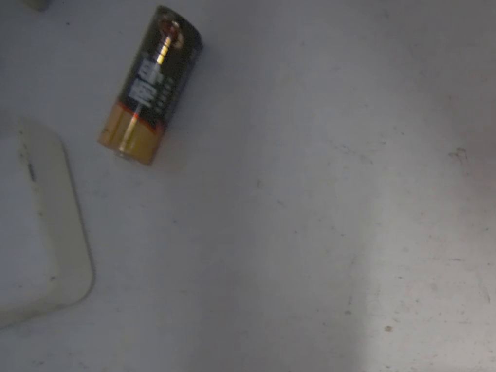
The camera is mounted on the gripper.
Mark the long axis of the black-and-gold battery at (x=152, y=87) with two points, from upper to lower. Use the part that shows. (x=182, y=17) and (x=122, y=154)
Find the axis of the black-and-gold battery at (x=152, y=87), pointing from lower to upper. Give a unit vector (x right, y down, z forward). (0.40, -0.90, 0.17)
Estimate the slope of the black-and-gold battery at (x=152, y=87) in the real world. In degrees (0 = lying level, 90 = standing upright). 0 deg
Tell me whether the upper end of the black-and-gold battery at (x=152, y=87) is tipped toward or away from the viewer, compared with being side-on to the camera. Away
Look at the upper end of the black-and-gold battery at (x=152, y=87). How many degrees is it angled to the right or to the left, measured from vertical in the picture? Right by 24 deg
